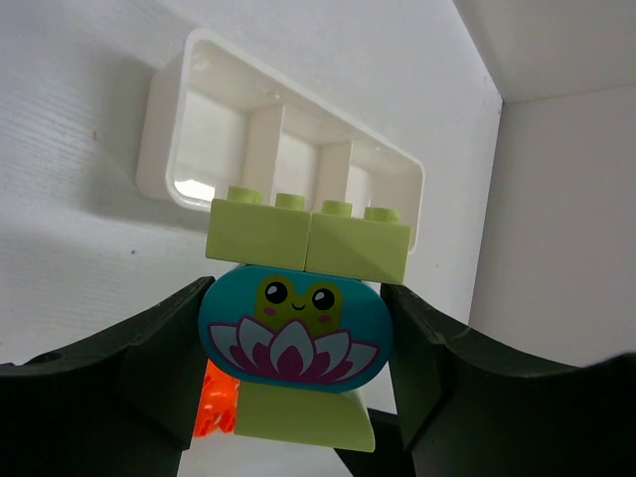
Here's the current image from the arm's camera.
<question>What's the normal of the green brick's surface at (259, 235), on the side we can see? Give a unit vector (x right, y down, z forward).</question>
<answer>[-0.02, 0.07, -1.00]</answer>
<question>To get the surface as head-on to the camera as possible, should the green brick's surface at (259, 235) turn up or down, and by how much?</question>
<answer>turn it up by 4 deg</answer>
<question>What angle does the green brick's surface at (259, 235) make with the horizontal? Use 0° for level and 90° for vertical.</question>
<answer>50 deg</answer>
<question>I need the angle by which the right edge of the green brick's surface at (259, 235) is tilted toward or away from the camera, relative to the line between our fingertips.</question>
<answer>toward the camera by 1 deg</answer>
